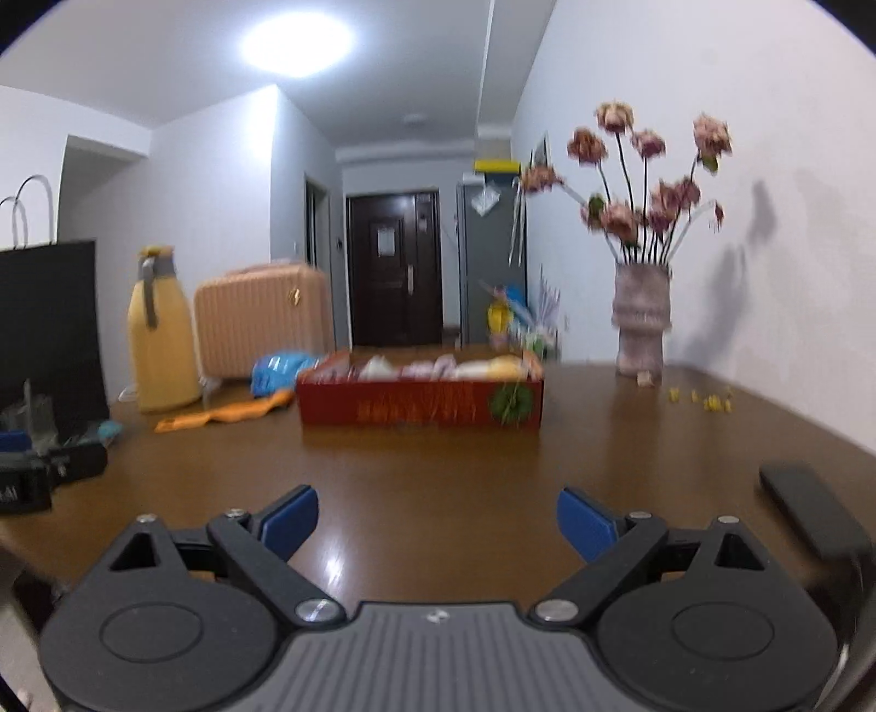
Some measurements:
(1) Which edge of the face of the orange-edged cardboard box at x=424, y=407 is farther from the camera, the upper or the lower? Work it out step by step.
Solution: Normal (right, down, forward): [-0.11, 0.22, -0.97]
Result: Lower
